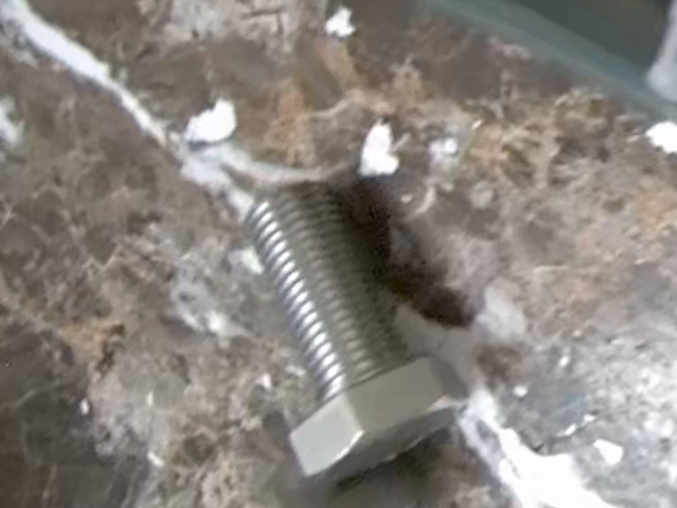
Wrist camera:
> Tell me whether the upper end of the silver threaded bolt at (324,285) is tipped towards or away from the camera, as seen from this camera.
away
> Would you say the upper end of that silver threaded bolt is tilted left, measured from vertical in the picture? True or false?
true
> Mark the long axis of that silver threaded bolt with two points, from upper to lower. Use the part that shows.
(282,187) and (366,381)
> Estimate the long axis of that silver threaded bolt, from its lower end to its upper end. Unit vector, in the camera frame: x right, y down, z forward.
x=-0.36, y=-0.85, z=0.39
